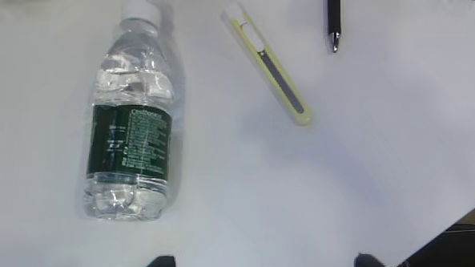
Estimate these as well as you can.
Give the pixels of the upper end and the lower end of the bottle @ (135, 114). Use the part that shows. (150, 1) and (121, 220)
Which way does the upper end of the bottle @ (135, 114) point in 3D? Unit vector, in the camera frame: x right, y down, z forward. x=0.03, y=-0.89, z=0.46
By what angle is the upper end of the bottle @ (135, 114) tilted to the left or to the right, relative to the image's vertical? Right by 7°.
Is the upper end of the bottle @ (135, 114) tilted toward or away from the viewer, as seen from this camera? Away.
